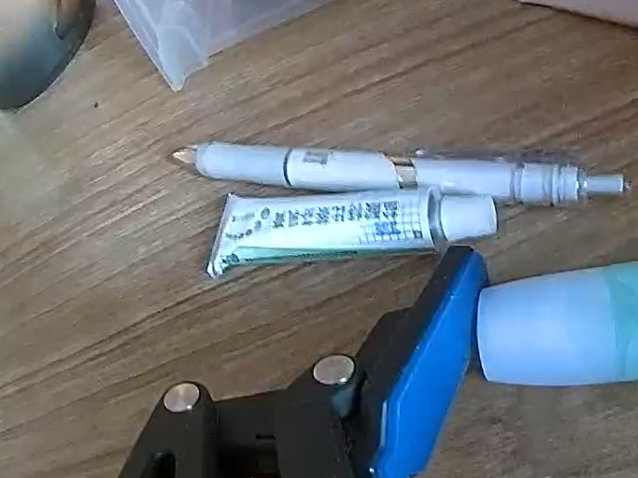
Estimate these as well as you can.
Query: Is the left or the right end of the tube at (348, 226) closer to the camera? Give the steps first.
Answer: Ends: right (495, 212); left (202, 235)
Axis, left to right (right, down, forward): (0.86, -0.08, -0.50)
Result: The right end
